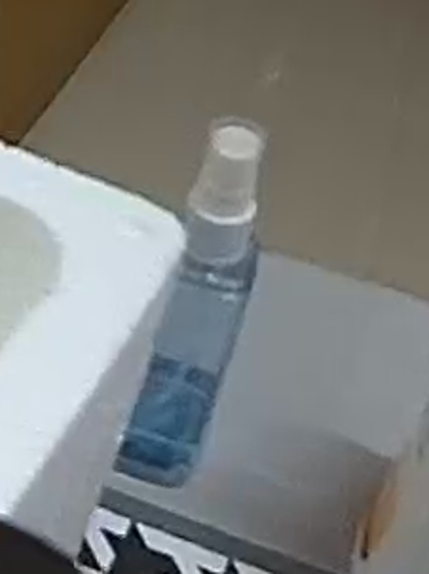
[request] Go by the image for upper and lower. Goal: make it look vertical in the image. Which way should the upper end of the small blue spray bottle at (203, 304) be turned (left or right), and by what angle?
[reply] Turn it 14 degrees left.
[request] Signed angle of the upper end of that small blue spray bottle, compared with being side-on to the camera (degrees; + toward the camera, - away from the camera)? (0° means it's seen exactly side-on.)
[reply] 35
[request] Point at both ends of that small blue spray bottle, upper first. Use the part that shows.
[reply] (244, 121) and (152, 484)
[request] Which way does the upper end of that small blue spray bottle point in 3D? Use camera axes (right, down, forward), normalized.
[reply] (0.19, -0.81, -0.55)
